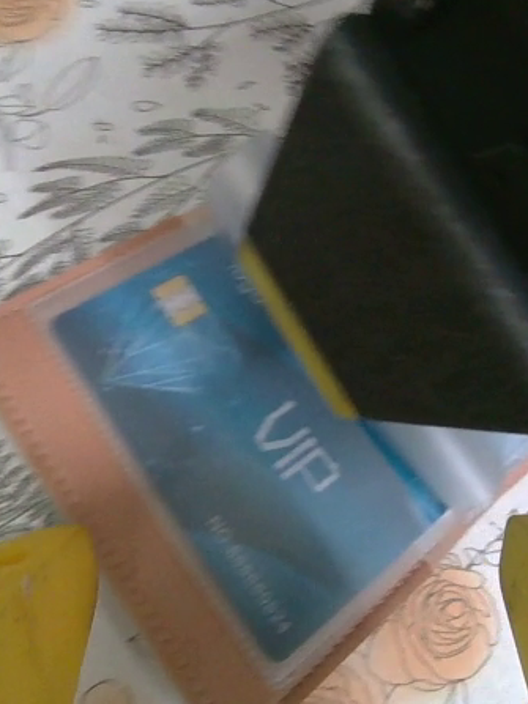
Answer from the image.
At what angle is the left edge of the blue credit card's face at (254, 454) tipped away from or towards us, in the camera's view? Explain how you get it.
Normal (right, down, forward): x=0.13, y=-0.22, z=-0.97
Result: 7 deg towards us
